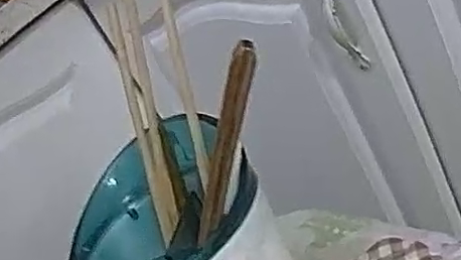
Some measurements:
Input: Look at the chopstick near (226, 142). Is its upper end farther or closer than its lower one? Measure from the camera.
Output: Closer
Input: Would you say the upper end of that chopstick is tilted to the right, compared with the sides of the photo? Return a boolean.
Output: True
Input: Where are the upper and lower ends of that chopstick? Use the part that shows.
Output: (247, 40) and (208, 244)
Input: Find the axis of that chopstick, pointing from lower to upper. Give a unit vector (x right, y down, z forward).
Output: x=0.16, y=-0.86, z=-0.49
